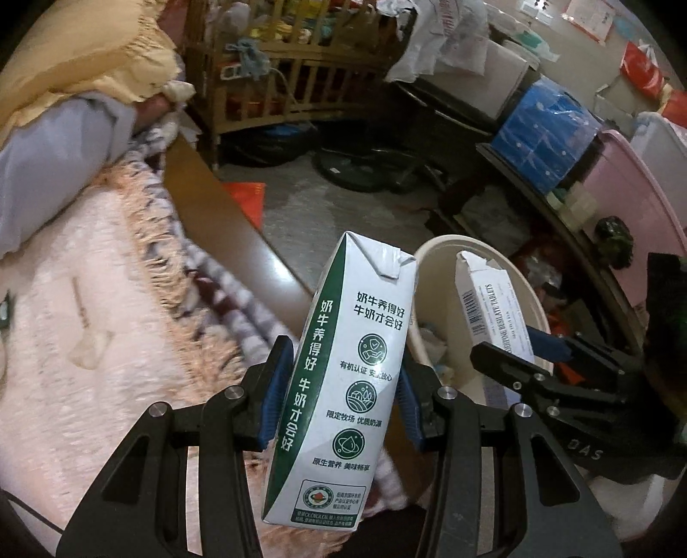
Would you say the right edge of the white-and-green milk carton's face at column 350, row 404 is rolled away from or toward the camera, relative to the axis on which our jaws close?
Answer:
away from the camera
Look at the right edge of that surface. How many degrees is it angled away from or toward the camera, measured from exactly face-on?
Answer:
away from the camera by 20°
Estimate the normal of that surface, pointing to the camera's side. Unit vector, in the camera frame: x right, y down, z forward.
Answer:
(0.31, -0.31, -0.90)
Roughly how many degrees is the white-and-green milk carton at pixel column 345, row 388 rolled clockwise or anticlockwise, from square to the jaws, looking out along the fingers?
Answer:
clockwise by 15°
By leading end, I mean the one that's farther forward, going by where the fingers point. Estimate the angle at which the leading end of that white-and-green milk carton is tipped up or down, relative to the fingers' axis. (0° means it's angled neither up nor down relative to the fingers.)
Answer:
up by 52°
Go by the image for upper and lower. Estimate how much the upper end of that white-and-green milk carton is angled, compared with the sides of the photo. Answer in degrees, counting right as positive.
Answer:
12
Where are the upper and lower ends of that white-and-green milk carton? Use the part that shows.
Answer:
column 374, row 236 and column 309, row 534
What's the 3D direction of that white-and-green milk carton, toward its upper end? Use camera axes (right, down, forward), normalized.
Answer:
(0.20, -0.90, 0.39)
